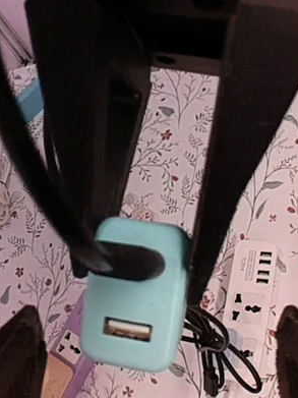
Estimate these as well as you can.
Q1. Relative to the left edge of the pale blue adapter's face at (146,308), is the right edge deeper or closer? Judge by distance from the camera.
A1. closer

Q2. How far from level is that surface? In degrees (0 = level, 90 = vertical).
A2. 27°

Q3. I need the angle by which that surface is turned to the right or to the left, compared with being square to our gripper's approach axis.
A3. left by 7°

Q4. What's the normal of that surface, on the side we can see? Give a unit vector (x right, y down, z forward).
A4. (-0.14, -0.03, -0.99)

